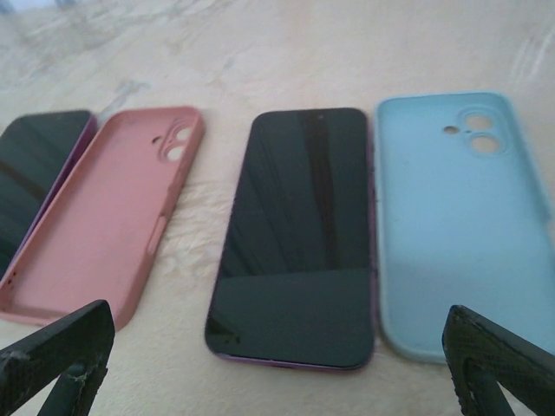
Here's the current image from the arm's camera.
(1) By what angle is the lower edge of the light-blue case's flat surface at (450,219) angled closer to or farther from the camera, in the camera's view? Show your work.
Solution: Normal (right, down, forward): x=-0.15, y=-0.57, z=-0.81
Result: closer by 34°
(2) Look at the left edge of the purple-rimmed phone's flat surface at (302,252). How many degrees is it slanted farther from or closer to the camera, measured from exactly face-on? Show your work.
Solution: Normal (right, down, forward): x=-0.17, y=-0.55, z=-0.82
Result: farther by 7°
